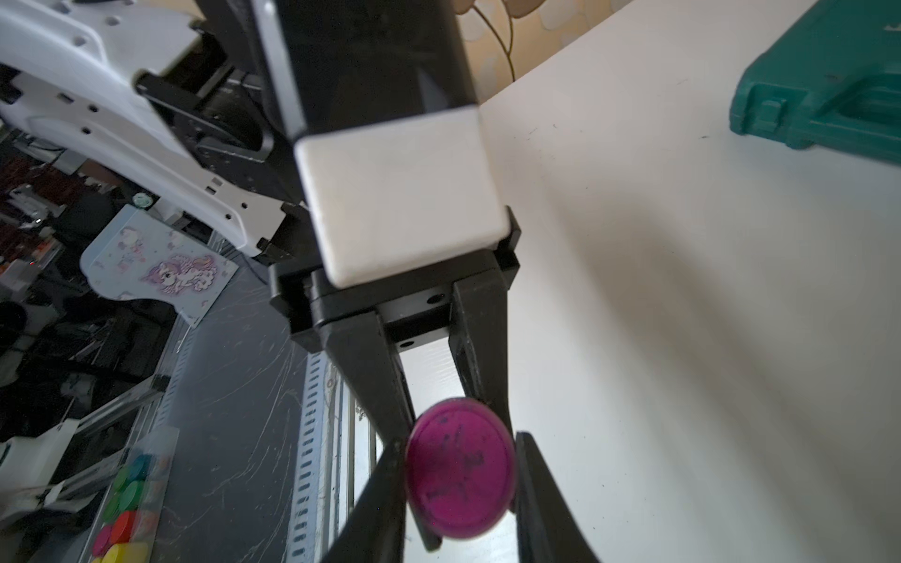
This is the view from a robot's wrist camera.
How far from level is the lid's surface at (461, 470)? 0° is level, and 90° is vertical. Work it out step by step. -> Normal (right, down, forward): x=0.00, y=-0.22, z=-0.98
Up: x=-0.47, y=-0.48, z=-0.74
Result: 34°
